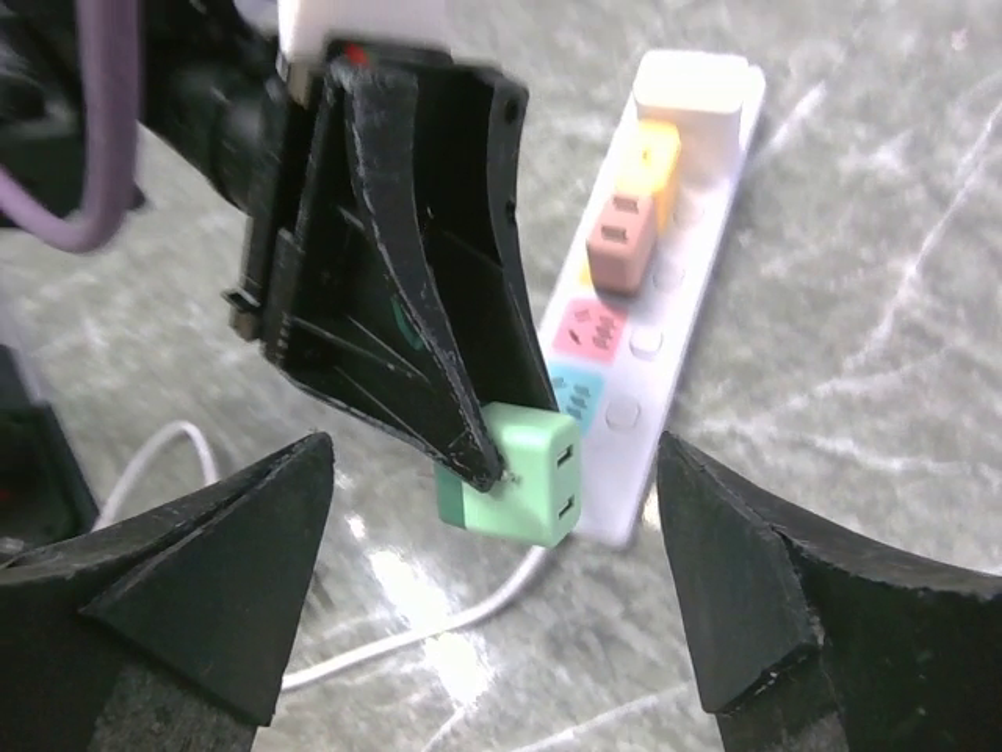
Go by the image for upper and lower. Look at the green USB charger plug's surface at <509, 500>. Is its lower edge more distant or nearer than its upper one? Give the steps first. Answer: Normal (right, down, forward): (-0.44, 0.24, -0.87)
Result: more distant
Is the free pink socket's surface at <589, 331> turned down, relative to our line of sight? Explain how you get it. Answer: Normal (right, down, forward): (-0.24, -0.39, -0.89)
Result: no
